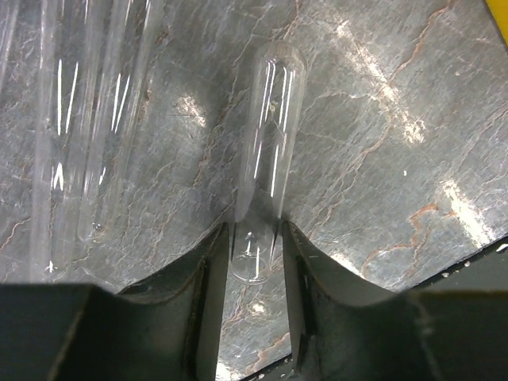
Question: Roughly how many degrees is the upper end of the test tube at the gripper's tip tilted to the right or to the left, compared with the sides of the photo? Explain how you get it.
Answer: Ends: upper column 286, row 42; lower column 247, row 283
Result: 9 degrees right

